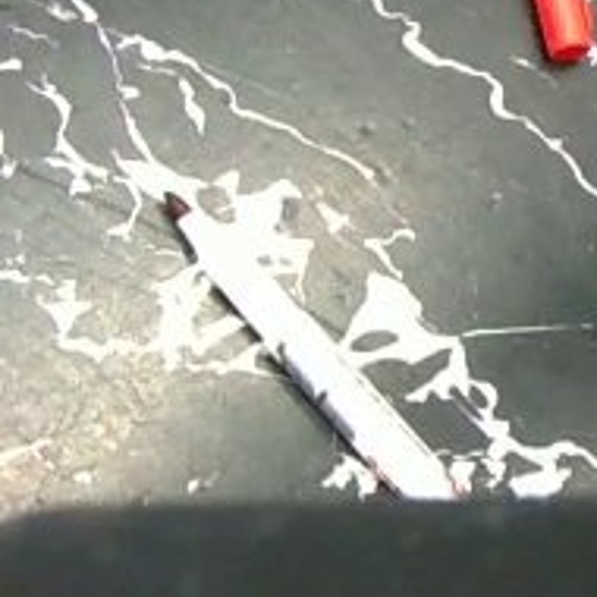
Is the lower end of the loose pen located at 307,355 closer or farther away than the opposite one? Closer.
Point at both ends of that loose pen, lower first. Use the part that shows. 439,508 and 167,193
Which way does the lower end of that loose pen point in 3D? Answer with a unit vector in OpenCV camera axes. x=0.60, y=0.77, z=-0.19
